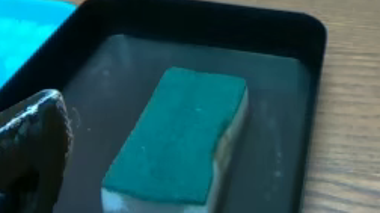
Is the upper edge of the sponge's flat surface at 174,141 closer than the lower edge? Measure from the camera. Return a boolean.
False
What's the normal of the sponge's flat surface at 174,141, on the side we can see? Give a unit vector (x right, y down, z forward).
[-0.05, -0.71, -0.70]
